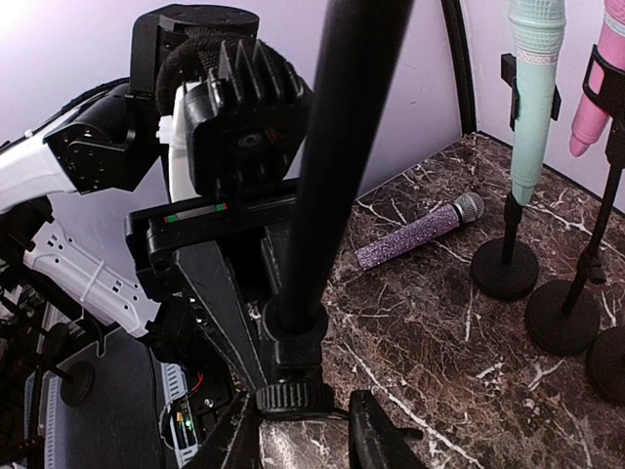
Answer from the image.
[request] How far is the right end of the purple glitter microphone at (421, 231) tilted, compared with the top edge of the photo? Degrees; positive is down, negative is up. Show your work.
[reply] Ends: right (482, 200); left (359, 261)
Result: -26
